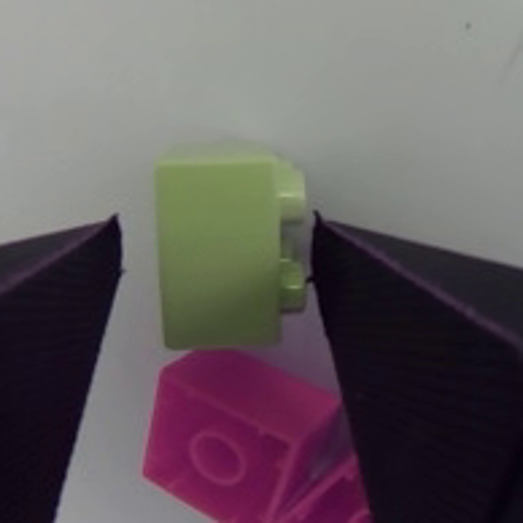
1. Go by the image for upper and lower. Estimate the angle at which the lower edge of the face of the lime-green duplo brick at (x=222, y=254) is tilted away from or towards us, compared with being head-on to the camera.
away from us by 17 deg
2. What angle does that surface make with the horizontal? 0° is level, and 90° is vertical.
32 deg
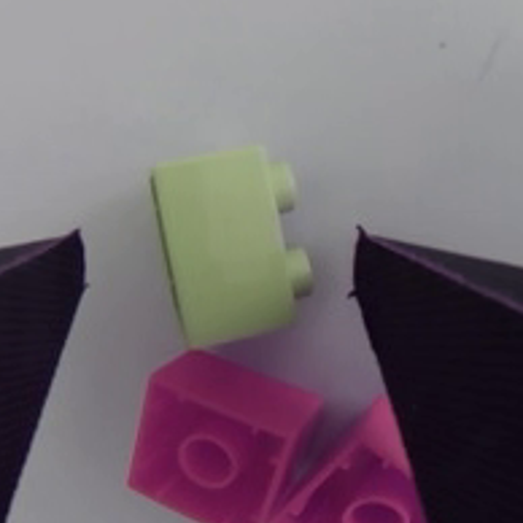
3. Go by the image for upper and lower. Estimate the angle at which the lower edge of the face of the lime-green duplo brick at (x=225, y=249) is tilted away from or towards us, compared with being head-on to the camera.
away from us by 7 deg
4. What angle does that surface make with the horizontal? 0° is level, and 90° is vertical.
26 deg
